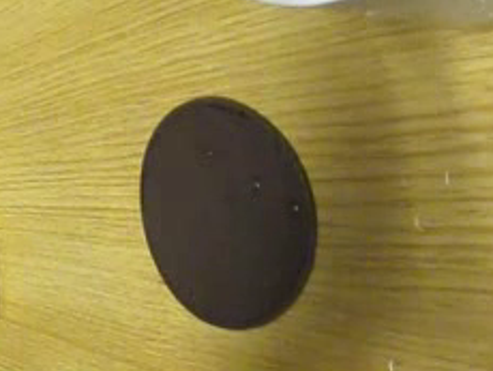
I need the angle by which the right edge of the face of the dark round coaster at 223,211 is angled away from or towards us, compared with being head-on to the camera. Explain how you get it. Normal (right, down, forward): [-0.54, 0.08, -0.84]
Result: Towards by 35 degrees.
